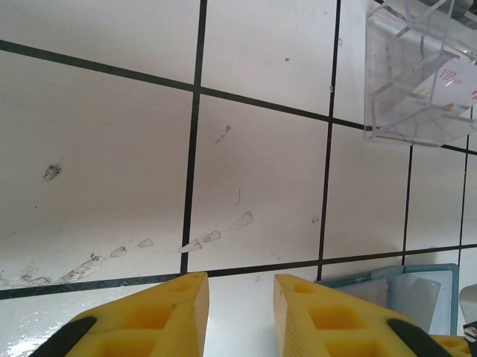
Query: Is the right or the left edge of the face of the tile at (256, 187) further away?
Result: The right edge
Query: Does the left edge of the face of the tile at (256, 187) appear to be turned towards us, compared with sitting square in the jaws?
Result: Yes
